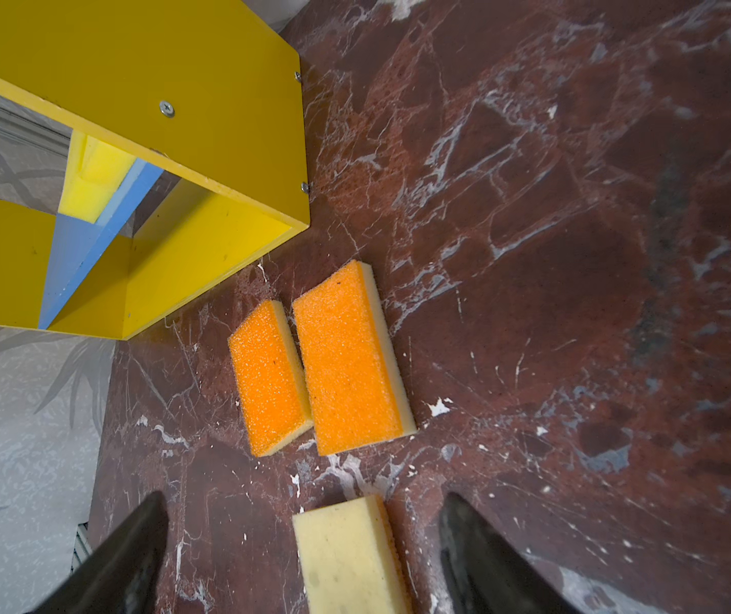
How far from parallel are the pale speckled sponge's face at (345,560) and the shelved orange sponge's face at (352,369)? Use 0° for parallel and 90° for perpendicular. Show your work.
Normal (right, down, forward): x=-0.59, y=-0.17, z=-0.79
Other normal: x=-0.59, y=-0.17, z=-0.79
Result: 0 deg
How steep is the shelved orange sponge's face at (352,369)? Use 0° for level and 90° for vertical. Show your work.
Normal (right, down, forward): x=-0.59, y=-0.17, z=-0.79
Up: x=-0.60, y=-0.17, z=-0.78
Result: 0 deg
